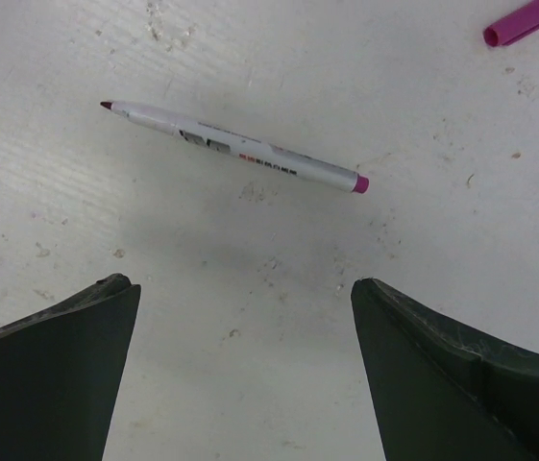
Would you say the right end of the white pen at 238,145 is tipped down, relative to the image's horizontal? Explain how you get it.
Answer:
Ends: right 367,188; left 101,101
Result: Yes.
